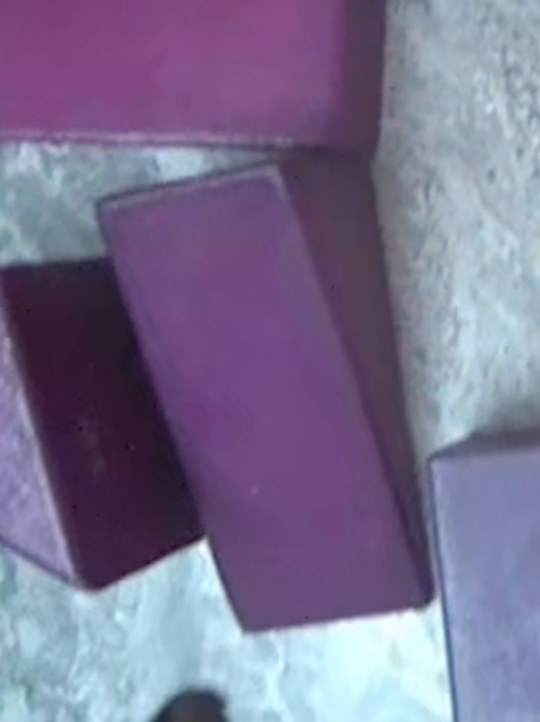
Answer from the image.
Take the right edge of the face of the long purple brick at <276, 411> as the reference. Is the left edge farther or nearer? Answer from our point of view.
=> farther
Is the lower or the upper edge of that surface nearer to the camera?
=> upper
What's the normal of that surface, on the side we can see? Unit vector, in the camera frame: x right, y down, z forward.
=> [-0.35, 0.48, -0.81]
